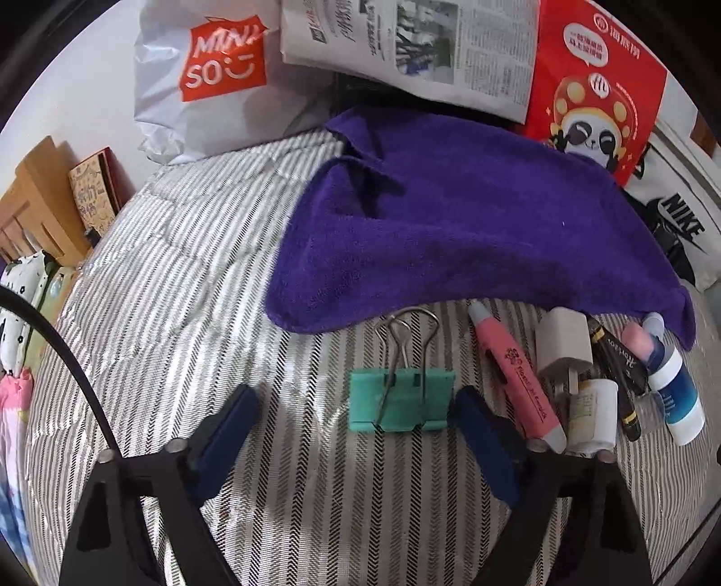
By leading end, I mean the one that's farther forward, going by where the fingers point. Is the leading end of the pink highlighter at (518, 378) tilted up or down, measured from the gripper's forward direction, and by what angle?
43° up
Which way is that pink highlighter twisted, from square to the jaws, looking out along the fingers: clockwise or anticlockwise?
anticlockwise
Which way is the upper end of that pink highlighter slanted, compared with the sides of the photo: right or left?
left
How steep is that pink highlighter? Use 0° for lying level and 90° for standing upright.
0°
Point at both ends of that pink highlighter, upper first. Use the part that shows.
(472, 302) and (555, 456)
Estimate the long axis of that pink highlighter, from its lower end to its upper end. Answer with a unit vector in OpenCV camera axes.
[-0.37, -0.76, 0.54]
